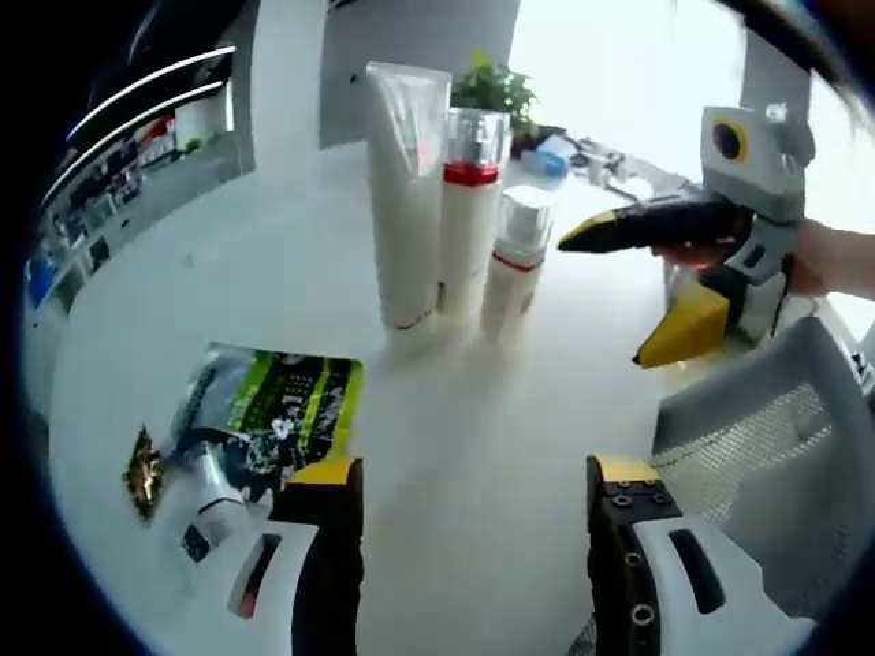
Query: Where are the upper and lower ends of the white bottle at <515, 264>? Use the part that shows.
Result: <533, 187> and <495, 341>
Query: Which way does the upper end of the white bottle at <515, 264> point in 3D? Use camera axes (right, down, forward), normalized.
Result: (0.07, -0.77, -0.64)
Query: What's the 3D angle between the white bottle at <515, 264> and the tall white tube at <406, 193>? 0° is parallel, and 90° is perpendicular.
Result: 3°
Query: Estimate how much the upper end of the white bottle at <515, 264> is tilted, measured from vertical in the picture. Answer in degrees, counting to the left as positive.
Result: -14
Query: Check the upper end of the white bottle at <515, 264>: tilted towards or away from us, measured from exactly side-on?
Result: Towards
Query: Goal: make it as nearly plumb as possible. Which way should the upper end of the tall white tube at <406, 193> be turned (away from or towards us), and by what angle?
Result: Turn it 3° towards us
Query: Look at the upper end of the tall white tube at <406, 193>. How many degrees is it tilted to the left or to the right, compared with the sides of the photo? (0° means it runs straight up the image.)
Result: 1° right
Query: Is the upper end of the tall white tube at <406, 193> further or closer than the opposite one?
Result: Closer
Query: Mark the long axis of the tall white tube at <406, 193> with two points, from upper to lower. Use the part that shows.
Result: <412, 61> and <409, 329>
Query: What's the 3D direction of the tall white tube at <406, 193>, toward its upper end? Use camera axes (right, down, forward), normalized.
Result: (0.02, -0.74, -0.67)
